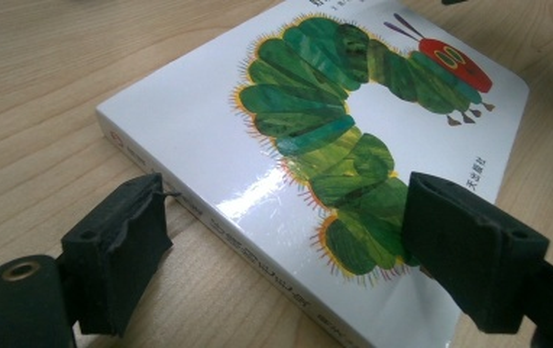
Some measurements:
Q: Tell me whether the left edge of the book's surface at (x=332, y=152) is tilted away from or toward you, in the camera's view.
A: toward
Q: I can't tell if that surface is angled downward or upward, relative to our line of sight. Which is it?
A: up
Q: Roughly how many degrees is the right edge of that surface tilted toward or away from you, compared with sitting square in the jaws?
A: away by 13°
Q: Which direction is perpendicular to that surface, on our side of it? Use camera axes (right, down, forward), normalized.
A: (0.29, -0.48, -0.83)
